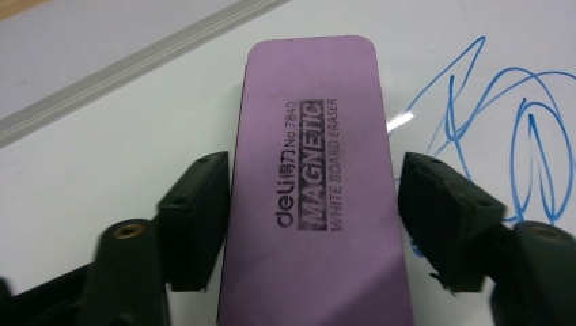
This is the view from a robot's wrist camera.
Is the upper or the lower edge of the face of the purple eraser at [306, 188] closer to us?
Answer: the lower edge
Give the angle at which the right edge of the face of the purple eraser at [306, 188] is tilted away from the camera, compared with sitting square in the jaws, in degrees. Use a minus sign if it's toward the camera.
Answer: -4
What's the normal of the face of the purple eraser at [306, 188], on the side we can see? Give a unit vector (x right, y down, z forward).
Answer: (-0.07, -0.42, -0.91)
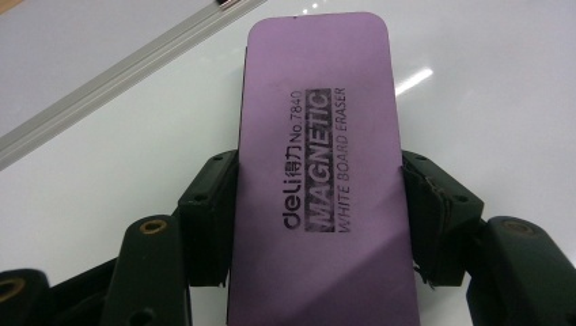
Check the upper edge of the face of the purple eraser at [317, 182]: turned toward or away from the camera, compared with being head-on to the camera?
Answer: away from the camera
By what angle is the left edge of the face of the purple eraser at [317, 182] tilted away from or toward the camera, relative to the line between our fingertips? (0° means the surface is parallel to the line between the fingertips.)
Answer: away from the camera by 5 degrees
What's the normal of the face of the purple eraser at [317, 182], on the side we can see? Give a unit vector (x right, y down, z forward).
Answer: (-0.09, -0.32, -0.94)
